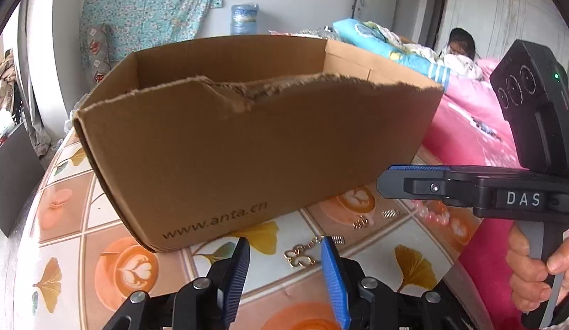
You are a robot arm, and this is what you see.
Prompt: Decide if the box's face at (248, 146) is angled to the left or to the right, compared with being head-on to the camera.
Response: Right

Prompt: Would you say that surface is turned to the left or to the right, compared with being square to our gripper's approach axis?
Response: Right

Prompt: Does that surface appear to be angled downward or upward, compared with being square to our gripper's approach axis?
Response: Down

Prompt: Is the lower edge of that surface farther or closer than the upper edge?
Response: Farther

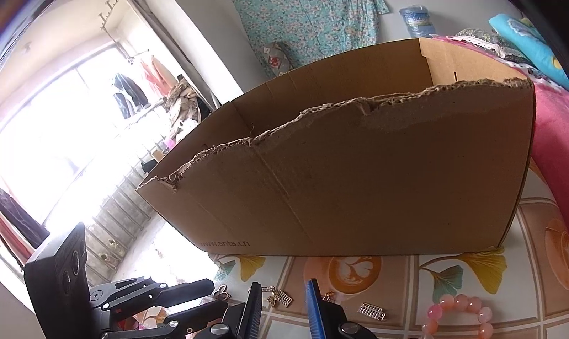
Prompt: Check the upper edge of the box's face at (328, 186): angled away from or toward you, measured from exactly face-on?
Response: Toward

